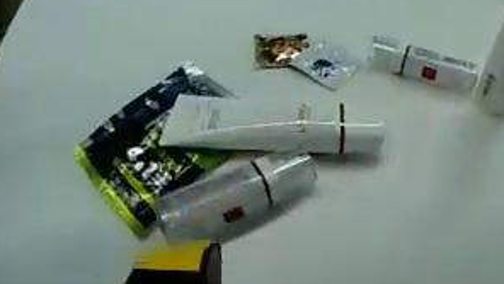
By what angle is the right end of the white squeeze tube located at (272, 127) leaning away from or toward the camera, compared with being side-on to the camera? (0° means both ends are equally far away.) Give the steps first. Ends: right (385, 134); left (161, 116)
Axis, left to right (right, down, forward): [0.97, 0.07, -0.24]
Result: toward by 12°
